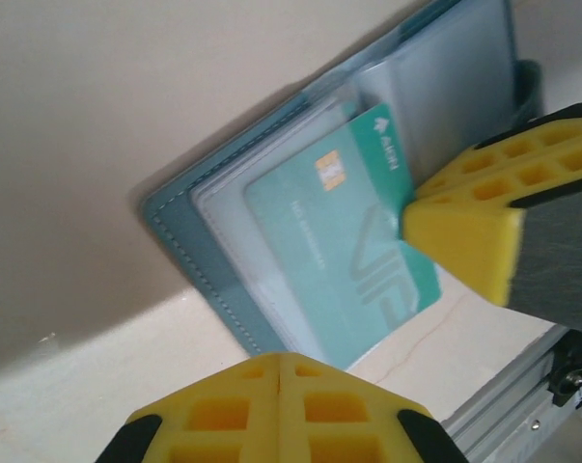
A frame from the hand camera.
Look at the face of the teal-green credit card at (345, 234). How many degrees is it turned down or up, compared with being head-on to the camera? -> down by 18°
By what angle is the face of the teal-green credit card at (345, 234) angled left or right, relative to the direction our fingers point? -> right by 21°
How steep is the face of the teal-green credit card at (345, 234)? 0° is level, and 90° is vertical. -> 11°
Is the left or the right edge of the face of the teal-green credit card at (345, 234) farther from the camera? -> the right edge
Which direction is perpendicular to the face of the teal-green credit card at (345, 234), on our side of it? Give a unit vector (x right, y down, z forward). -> (0.38, 0.26, -0.89)
